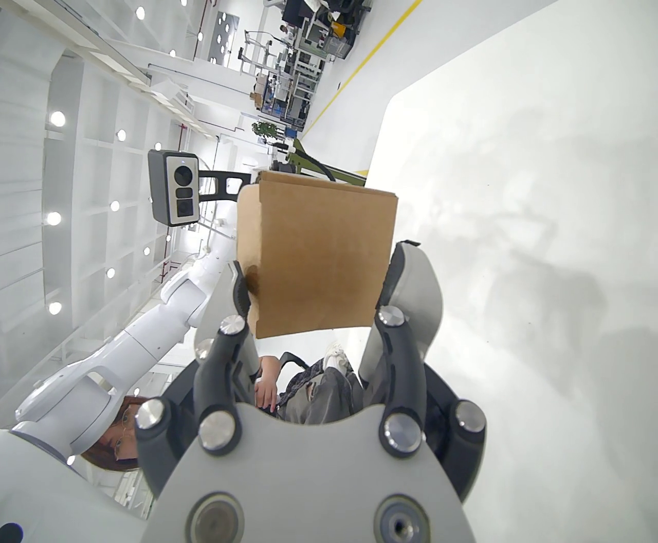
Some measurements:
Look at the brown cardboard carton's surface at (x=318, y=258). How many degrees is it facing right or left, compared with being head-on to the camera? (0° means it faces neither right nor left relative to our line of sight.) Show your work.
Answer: Normal (right, down, forward): (0.36, 0.30, -0.88)
Result: Right by 19°.
